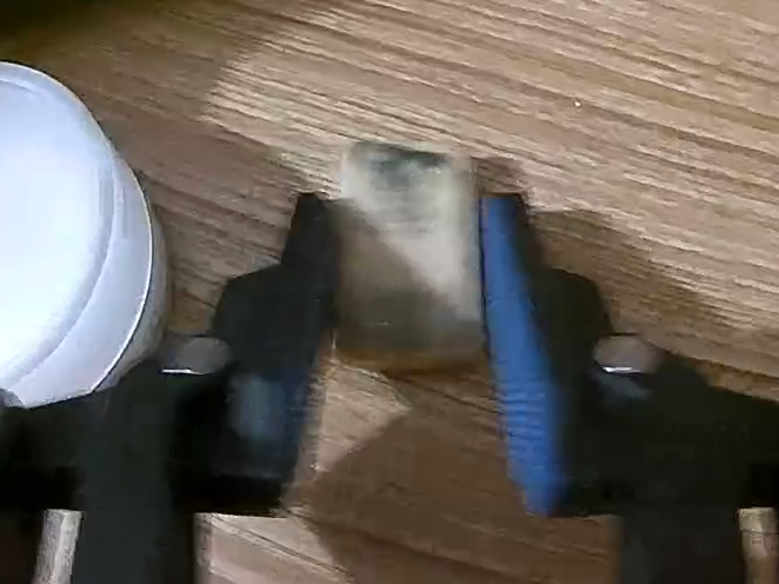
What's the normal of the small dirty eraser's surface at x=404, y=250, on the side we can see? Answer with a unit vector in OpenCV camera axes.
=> [-0.02, -0.28, -0.96]
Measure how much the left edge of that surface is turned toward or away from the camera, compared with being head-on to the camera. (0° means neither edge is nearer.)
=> 0°
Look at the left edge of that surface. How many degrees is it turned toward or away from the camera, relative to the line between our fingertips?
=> 1° away
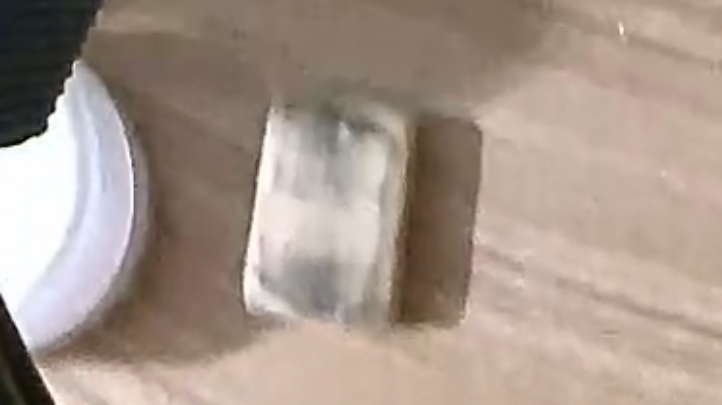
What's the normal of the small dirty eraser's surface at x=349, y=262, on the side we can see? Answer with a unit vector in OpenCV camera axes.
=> [-0.10, -0.19, -0.98]
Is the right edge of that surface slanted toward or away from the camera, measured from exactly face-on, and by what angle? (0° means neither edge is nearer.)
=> 6° toward
